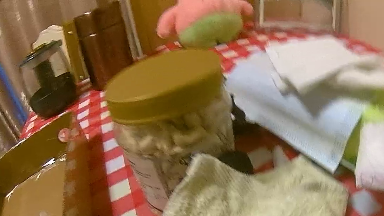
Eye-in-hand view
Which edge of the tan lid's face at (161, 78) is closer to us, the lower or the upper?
Lower
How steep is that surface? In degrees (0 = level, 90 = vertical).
2°
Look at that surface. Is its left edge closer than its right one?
No
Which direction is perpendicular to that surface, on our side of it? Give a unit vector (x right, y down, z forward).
[-0.20, -0.84, -0.51]
